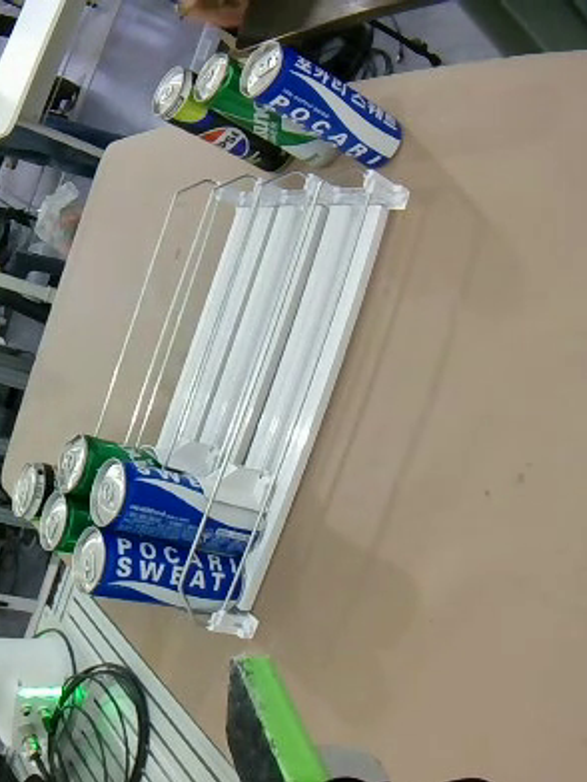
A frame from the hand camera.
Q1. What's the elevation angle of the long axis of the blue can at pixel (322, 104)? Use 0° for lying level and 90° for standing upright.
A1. 88°

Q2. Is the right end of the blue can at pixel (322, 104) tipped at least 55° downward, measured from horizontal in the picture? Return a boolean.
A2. False

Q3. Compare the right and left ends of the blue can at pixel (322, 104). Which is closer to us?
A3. The left end

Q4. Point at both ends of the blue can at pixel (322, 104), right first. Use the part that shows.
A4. (396, 151) and (247, 60)

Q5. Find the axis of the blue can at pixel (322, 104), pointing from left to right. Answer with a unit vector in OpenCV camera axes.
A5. [0.75, 0.28, 0.60]

